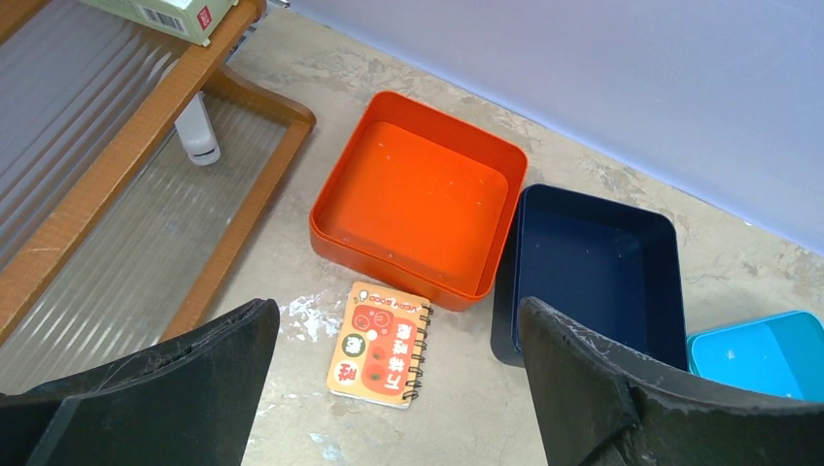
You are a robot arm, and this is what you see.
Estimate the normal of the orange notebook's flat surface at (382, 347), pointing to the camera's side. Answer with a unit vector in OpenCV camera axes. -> [0.14, -0.37, -0.92]
